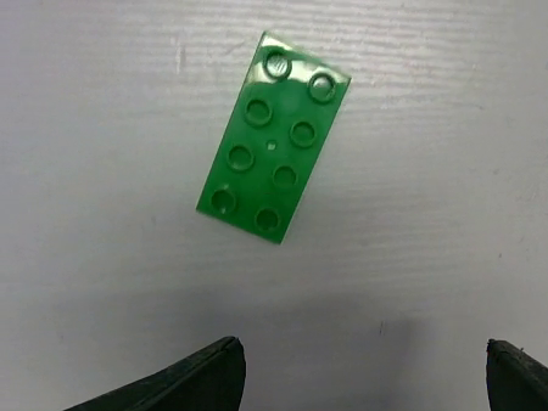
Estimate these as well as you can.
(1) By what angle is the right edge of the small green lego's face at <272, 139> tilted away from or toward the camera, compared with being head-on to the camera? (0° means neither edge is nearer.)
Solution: 1° toward
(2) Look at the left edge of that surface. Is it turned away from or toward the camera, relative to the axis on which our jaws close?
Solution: Toward
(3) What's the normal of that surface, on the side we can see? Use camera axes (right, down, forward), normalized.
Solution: [-0.02, 0.15, -0.99]
